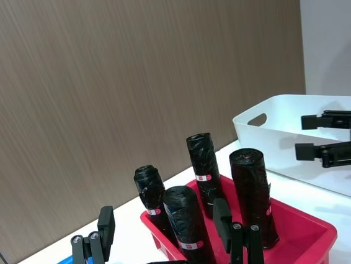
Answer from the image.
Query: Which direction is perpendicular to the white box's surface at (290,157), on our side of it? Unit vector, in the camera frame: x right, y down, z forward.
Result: [-0.77, 0.48, -0.41]
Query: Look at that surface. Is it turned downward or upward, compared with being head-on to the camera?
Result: Down.
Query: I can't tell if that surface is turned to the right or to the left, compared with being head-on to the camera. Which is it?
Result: Left.
